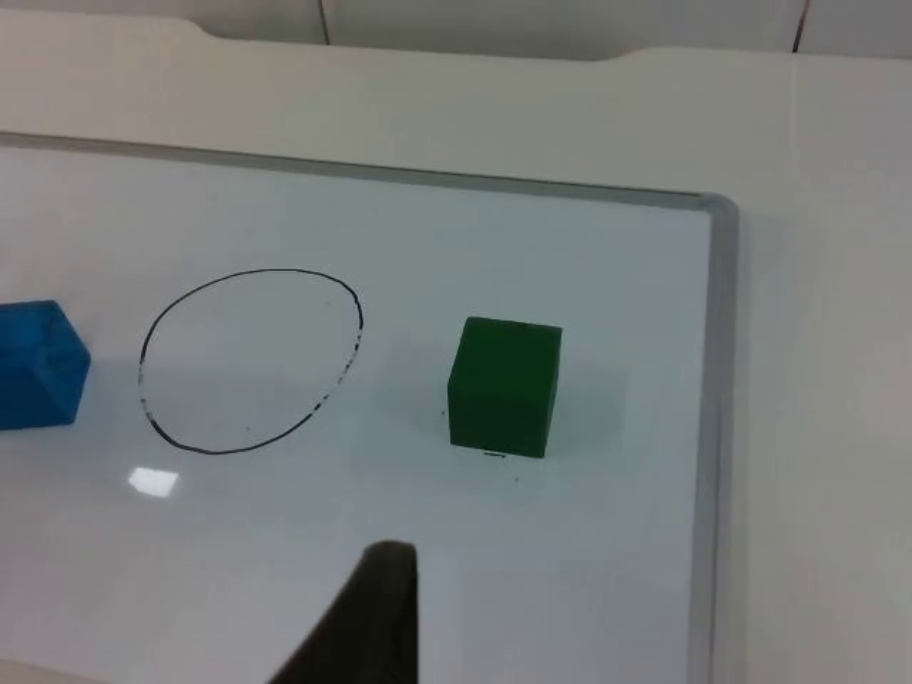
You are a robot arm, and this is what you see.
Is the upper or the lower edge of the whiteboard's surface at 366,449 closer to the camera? Lower
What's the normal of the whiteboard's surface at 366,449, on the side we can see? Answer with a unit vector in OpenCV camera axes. [-0.06, -0.68, -0.74]
